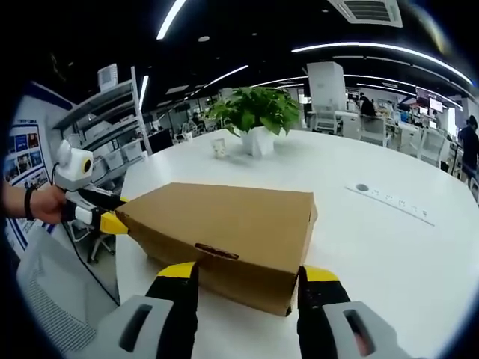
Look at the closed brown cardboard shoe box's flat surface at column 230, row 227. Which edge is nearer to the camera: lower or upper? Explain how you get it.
Normal (right, down, forward): x=-0.12, y=-0.94, z=-0.32
Result: the lower edge
